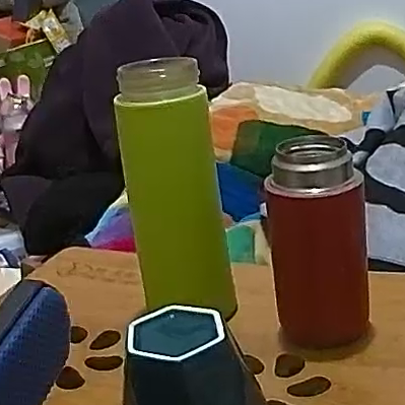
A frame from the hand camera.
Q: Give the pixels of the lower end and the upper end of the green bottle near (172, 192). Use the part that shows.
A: (195, 323) and (154, 59)
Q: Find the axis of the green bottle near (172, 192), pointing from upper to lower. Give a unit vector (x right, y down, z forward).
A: (0.13, 0.93, 0.35)
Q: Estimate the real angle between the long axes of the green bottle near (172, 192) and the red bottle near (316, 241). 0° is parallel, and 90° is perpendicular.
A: 4°
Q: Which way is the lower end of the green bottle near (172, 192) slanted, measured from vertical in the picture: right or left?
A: right
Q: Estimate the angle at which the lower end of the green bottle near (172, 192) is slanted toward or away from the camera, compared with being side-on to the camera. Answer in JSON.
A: {"direction": "away", "degrees": 20}
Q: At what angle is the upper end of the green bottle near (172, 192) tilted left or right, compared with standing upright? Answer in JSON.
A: {"direction": "left", "degrees": 1}
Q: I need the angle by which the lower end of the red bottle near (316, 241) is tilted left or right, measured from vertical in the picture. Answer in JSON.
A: {"direction": "right", "degrees": 5}
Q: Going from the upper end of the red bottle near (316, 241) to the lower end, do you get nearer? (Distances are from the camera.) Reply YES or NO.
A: NO
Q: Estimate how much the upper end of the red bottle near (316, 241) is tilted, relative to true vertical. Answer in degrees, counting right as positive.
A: -2
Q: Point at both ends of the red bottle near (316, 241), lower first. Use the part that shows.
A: (326, 347) and (306, 136)
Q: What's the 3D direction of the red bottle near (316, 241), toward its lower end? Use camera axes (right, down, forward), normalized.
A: (0.13, 0.95, 0.29)
